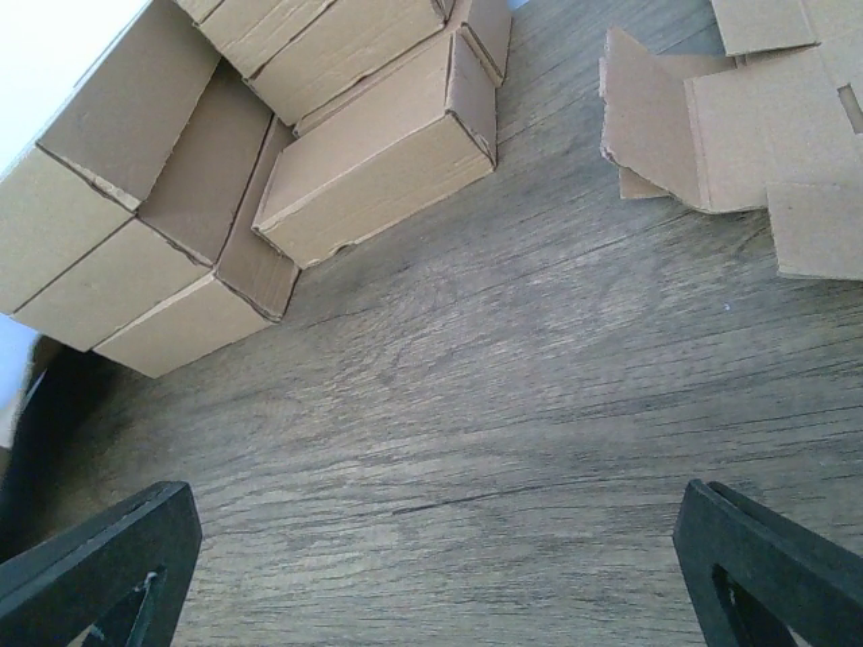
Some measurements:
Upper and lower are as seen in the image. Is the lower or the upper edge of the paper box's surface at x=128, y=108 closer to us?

lower

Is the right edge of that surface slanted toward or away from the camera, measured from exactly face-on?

away

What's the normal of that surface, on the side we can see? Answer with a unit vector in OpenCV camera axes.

(0.76, -0.34, -0.55)

